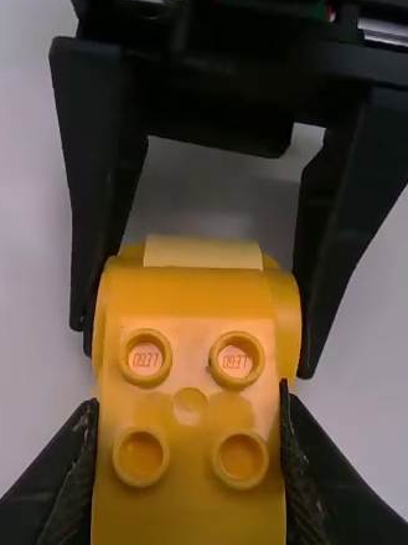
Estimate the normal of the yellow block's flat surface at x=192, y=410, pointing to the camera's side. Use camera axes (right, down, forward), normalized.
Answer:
(0.06, -0.35, -0.93)
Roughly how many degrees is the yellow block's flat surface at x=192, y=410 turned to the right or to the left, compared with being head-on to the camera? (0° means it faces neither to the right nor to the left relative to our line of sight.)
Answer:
To the right by 2°.
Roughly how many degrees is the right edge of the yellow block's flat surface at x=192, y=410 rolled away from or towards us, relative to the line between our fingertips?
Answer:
0°.
